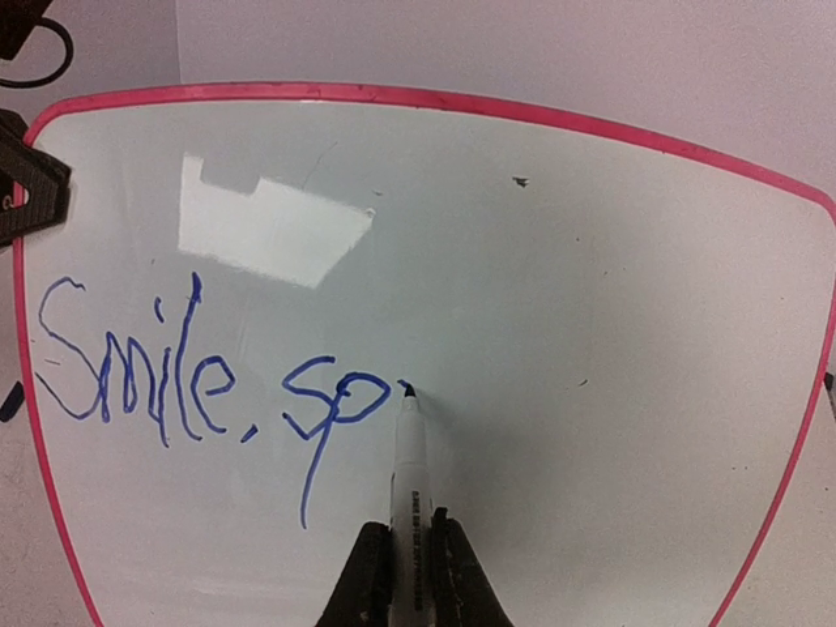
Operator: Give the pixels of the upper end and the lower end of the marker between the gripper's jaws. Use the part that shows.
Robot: (409, 384) and (412, 626)
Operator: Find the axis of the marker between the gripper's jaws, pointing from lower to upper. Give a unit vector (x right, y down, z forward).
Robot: x=-0.02, y=-0.31, z=0.95
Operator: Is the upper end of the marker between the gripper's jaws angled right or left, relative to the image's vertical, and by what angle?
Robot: 1 degree left
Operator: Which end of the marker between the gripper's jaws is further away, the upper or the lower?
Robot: Upper
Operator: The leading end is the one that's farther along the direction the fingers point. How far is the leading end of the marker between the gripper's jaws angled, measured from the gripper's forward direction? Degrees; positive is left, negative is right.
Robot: 0
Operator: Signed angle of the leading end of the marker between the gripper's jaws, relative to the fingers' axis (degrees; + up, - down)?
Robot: -8
